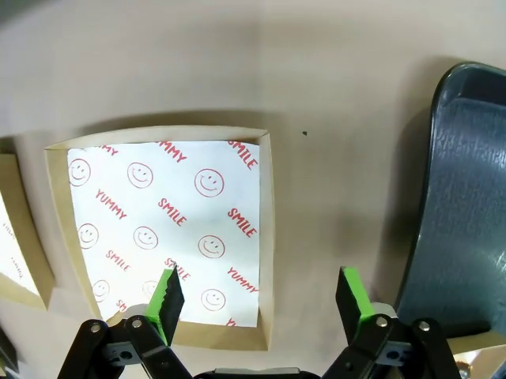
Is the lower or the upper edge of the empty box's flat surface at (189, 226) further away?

Lower

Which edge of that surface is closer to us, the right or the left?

Right

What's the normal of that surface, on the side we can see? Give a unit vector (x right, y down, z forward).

[-0.08, 0.34, -0.94]

